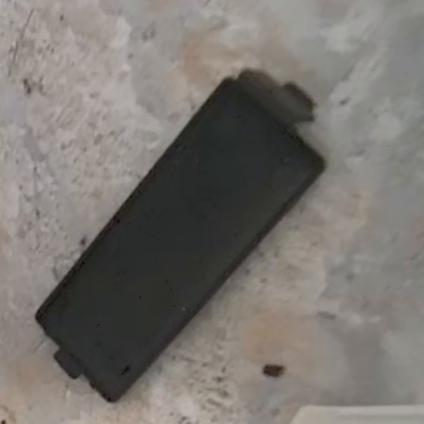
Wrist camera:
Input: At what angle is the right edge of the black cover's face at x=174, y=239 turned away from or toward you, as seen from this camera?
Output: 18° toward me
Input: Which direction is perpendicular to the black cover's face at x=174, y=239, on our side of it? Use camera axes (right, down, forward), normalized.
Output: [-0.27, -0.19, -0.94]
